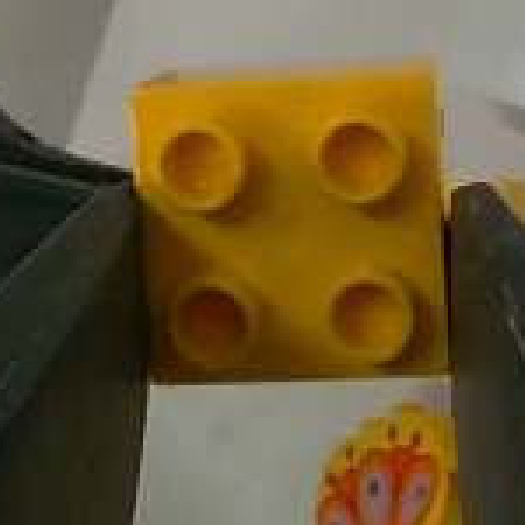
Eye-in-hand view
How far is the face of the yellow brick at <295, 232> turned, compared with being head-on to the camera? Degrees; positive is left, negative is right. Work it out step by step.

Normal (right, down, forward): (-0.13, 0.18, -0.98)
Result: 6

